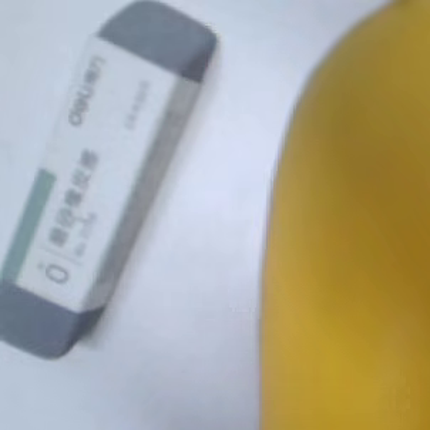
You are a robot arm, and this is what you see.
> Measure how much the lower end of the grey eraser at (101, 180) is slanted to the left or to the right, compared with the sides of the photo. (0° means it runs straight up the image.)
left by 21 degrees
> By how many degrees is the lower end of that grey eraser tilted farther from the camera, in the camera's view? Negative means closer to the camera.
9
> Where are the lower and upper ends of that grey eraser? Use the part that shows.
(32, 355) and (169, 6)
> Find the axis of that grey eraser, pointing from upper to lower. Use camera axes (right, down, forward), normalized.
[-0.38, 0.91, 0.13]
